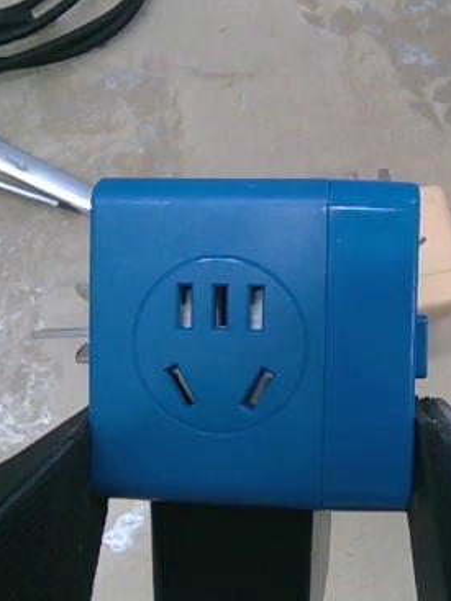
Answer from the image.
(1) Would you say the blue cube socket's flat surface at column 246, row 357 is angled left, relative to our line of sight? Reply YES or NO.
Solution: YES
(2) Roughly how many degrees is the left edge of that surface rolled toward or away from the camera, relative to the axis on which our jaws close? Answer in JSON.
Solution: {"direction": "away", "degrees": 6}
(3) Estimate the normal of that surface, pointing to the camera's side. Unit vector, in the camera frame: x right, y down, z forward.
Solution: (-0.20, 0.03, -0.98)
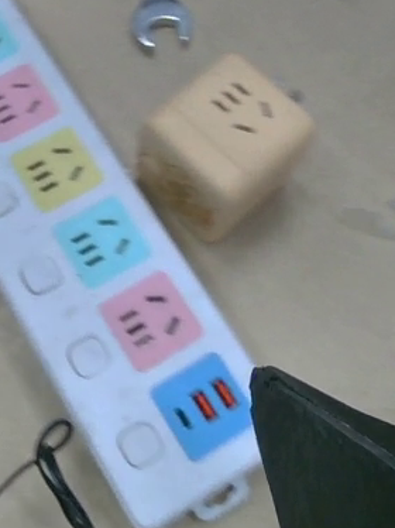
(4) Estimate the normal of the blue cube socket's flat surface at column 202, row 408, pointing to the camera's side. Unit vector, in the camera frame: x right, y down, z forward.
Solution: (0.16, -0.31, -0.94)
